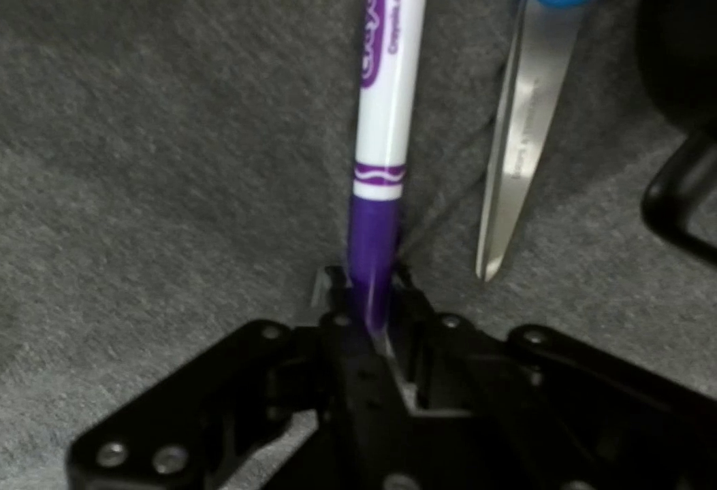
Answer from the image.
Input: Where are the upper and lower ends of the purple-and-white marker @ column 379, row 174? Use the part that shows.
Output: column 394, row 0 and column 365, row 330
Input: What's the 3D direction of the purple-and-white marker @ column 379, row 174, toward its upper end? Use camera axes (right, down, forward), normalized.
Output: [0.07, -0.93, -0.37]
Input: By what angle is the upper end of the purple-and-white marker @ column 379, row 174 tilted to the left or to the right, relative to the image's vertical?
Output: 5° to the right
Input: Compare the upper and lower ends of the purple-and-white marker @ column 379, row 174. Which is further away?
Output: the lower end
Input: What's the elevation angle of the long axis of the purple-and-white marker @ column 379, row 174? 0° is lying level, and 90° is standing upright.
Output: 2°
